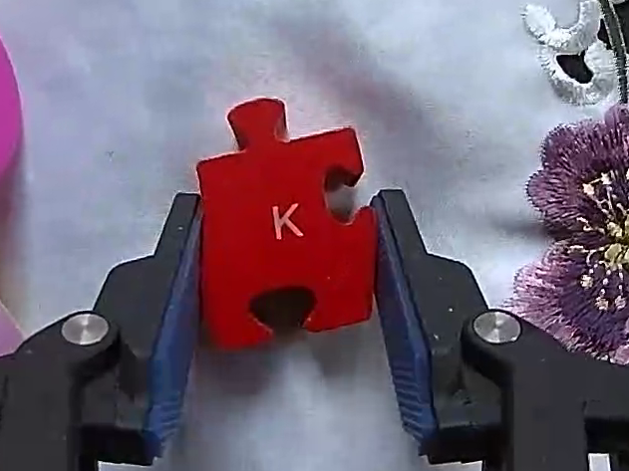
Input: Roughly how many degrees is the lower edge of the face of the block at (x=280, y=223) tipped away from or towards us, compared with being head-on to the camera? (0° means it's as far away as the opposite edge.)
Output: 7° towards us.
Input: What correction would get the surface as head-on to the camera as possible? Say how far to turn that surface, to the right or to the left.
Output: Turn it 1° to the left.
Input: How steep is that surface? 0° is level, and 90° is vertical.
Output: 7°.
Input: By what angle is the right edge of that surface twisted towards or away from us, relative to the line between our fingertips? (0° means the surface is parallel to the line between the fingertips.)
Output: 1° away from us.
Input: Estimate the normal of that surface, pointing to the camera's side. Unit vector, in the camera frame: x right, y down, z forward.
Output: x=0.07, y=-0.11, z=-0.99
